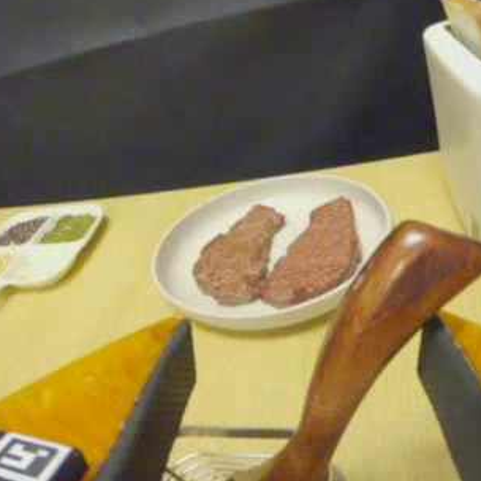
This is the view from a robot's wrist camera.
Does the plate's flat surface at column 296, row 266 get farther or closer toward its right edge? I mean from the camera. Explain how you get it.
Normal (right, down, forward): [-0.31, -0.77, -0.56]
Result: closer

